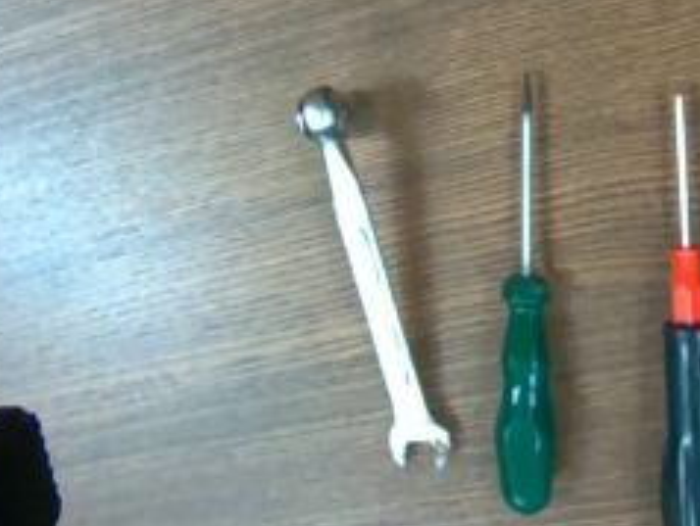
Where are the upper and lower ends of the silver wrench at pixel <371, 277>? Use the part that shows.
<316, 88> and <428, 475>
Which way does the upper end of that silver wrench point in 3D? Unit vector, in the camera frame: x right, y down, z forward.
x=-0.28, y=-0.92, z=-0.29
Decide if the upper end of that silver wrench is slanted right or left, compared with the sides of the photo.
Left.
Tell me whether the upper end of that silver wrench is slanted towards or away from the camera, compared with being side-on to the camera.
Towards the camera.
